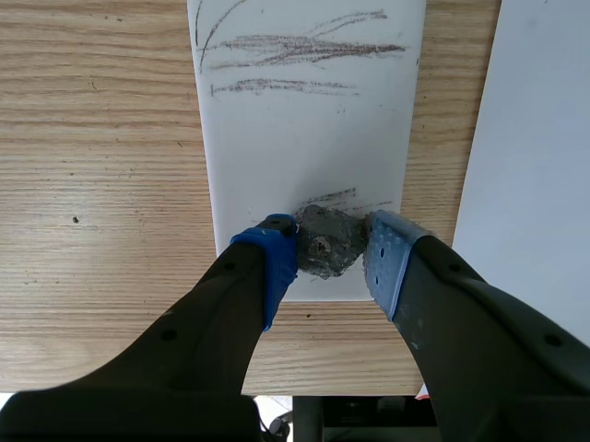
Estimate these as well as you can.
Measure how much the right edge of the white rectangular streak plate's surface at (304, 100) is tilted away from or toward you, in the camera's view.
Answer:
1° away
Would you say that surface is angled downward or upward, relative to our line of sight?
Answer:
Down
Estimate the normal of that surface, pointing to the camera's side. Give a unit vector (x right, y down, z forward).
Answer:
x=-0.01, y=0.45, z=-0.89
